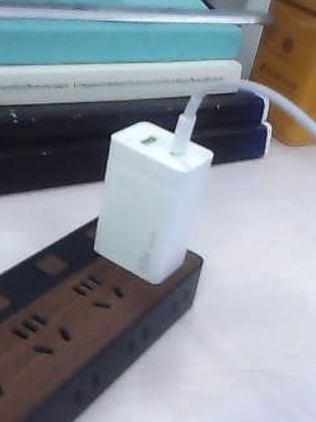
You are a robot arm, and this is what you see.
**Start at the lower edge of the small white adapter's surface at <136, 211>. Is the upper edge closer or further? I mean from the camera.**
Closer.

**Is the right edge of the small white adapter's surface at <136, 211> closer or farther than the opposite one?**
Closer.

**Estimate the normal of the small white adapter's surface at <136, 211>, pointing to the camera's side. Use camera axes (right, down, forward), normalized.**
[-0.50, 0.30, -0.81]

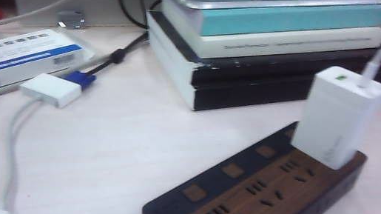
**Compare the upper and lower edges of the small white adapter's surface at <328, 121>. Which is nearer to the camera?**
Upper.

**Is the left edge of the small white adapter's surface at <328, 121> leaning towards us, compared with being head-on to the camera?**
Nope.

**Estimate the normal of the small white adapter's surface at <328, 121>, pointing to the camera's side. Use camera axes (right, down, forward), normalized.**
[-0.70, 0.25, -0.67]

